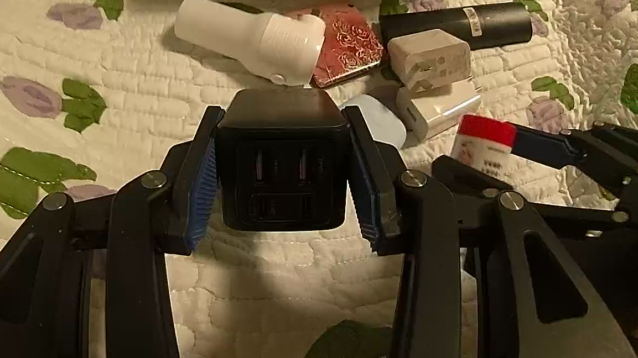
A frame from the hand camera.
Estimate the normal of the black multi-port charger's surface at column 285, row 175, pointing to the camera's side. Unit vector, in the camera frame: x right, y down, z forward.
x=0.11, y=0.42, z=-0.90

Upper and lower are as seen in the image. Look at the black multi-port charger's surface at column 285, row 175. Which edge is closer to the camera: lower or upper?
The upper edge

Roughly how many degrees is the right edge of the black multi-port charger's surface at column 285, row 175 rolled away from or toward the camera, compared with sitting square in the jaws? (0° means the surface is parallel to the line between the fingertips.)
Toward the camera by 1°

